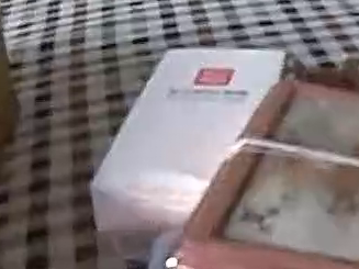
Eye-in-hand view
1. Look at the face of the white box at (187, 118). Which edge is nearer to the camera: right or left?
The right edge
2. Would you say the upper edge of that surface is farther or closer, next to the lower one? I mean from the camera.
Farther
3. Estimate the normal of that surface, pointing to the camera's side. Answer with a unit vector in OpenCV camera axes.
(-0.09, -0.83, -0.54)
